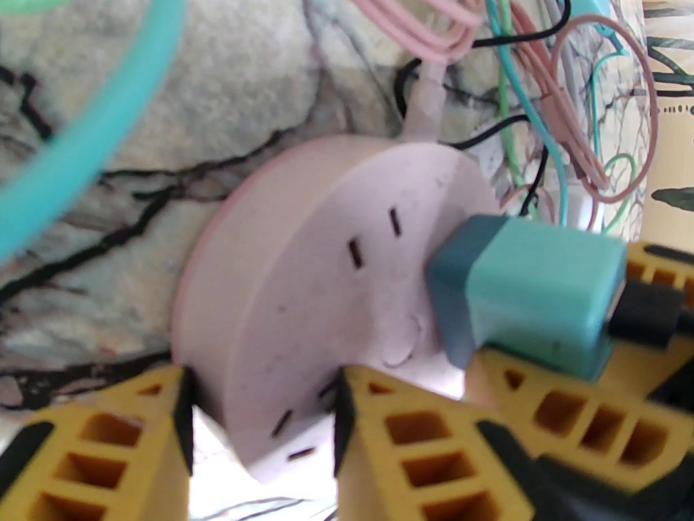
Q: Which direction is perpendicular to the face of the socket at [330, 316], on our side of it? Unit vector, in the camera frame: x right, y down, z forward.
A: x=0.65, y=0.27, z=-0.72
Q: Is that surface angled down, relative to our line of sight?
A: Yes
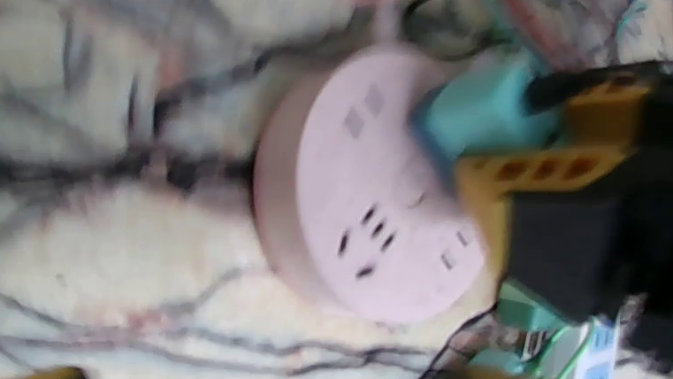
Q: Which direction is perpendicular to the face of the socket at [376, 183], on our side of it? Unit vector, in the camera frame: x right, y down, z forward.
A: x=0.60, y=-0.04, z=-0.80
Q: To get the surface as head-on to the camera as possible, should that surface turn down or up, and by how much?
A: Turn it 4° down
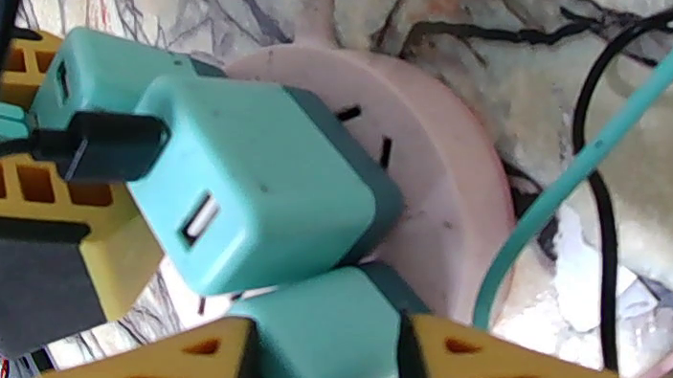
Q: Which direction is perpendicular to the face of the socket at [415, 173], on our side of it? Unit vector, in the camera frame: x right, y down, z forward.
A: x=-0.59, y=0.04, z=-0.81
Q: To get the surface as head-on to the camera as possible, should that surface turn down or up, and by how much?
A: Turn it 2° up
